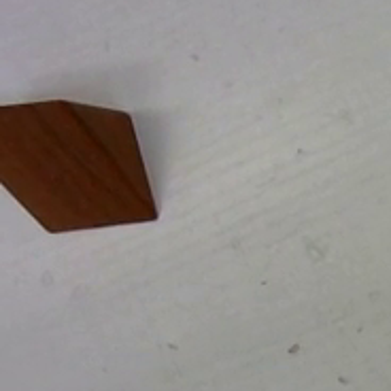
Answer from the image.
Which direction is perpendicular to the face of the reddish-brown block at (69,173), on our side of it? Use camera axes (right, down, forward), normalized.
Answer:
[-0.17, 0.61, -0.78]
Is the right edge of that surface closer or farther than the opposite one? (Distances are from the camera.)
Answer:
Closer.
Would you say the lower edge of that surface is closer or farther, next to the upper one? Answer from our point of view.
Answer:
Farther.
